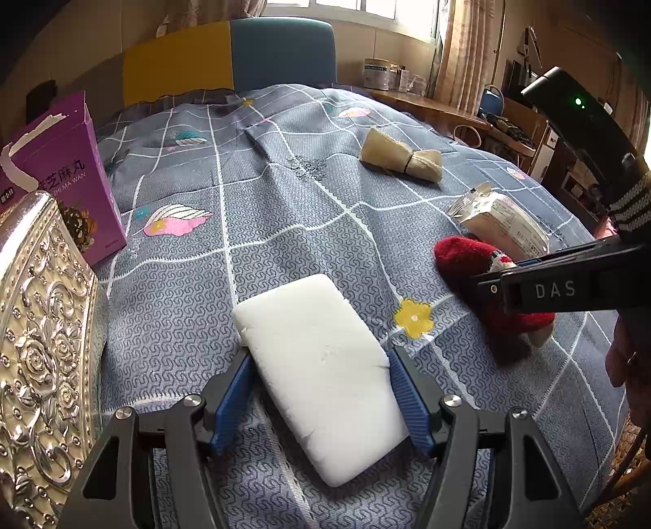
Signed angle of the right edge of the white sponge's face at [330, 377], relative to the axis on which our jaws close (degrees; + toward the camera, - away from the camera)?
-6

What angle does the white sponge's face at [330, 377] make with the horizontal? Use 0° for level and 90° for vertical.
6°

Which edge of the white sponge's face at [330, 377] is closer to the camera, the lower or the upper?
the lower edge

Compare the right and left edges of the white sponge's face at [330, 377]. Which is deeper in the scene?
the right edge

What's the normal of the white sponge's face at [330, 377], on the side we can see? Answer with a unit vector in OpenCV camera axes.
[0.13, -0.63, -0.76]

